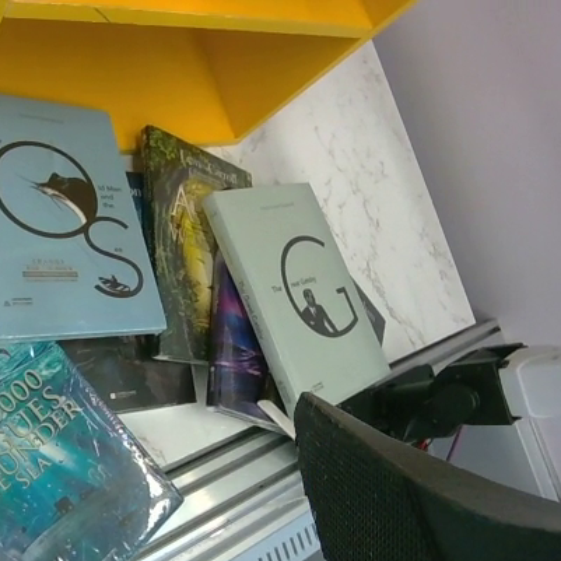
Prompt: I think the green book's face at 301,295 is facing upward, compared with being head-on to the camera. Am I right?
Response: Yes.

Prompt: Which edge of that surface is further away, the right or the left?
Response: Right.

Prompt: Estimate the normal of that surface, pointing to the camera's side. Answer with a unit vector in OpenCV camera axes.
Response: [0.71, -0.36, -0.61]

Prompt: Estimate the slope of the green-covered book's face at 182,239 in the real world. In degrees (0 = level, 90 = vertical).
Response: 10 degrees.

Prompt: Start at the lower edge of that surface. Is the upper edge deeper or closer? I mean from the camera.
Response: Deeper.

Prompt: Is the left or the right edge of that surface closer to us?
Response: Left.

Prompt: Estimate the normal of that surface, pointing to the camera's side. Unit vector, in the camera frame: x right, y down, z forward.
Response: [0.80, -0.27, -0.54]

